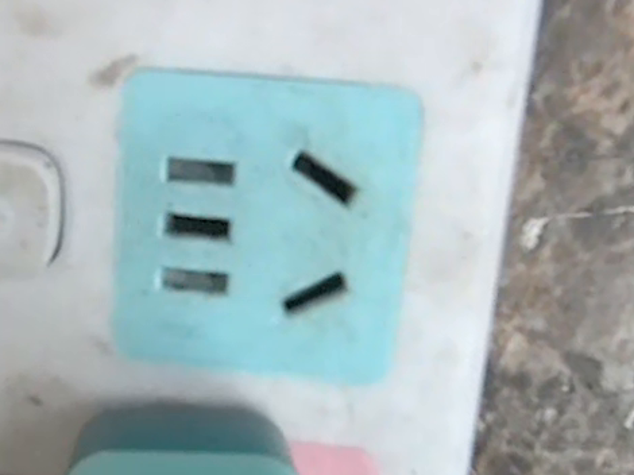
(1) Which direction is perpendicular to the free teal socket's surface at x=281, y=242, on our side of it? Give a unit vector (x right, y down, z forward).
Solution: x=0.07, y=0.31, z=-0.95
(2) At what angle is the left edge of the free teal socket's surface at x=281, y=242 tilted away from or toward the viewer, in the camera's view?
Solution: 2 deg toward the viewer.
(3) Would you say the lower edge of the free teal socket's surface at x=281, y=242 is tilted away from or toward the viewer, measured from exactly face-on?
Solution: Away from the viewer.
